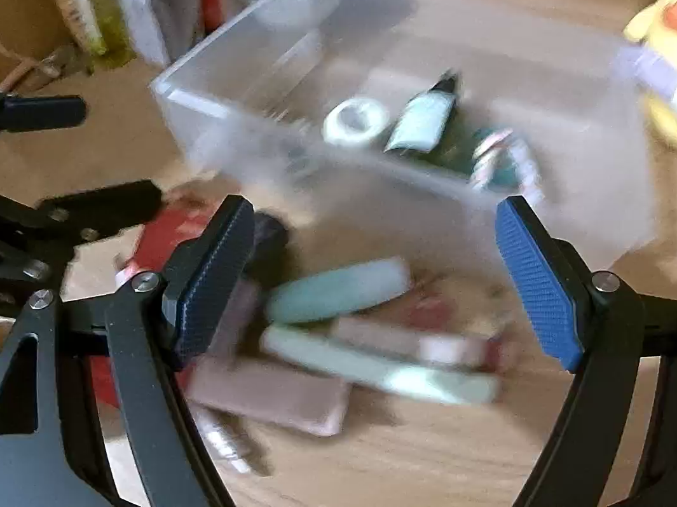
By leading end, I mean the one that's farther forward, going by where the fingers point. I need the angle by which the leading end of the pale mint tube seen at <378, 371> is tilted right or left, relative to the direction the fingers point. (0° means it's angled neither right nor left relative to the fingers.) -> 73° left
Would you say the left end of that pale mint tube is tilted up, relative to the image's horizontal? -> Yes
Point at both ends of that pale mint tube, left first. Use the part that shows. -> <263, 332> and <497, 395>
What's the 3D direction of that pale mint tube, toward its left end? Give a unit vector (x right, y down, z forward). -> x=-0.93, y=-0.27, z=0.24
